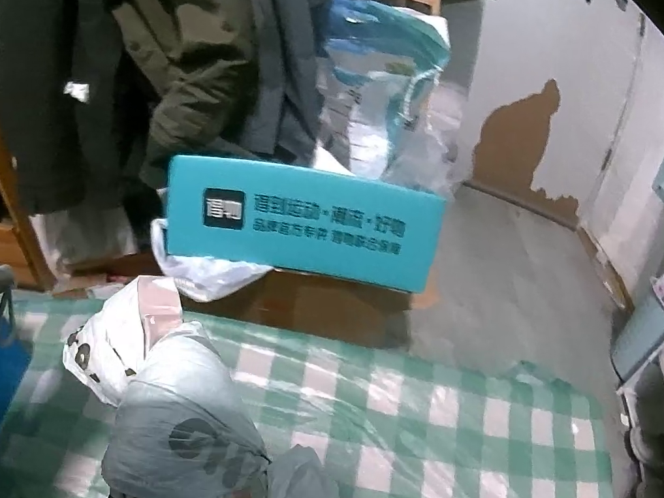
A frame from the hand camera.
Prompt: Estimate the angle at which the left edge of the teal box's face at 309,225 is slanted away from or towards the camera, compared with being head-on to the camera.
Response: 1 deg towards the camera

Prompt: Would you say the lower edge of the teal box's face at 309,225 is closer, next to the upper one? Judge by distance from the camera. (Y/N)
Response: N

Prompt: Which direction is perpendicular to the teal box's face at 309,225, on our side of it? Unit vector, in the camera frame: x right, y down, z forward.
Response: x=0.06, y=0.33, z=-0.94

